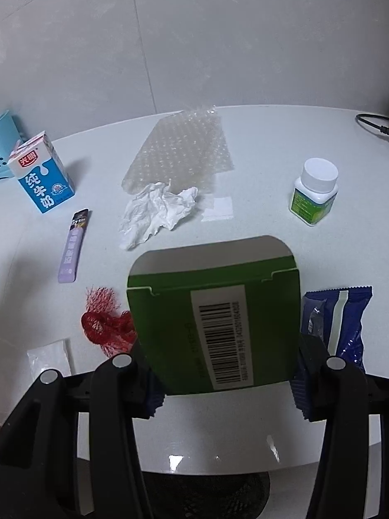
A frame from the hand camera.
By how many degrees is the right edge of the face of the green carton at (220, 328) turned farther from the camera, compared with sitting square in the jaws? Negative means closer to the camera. 5
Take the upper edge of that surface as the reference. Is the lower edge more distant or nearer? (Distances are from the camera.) more distant
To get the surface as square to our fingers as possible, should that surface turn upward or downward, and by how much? turn it 6 deg upward
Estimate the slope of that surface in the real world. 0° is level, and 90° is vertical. 53 deg
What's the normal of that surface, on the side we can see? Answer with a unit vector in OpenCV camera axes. x=-0.05, y=0.39, z=-0.92
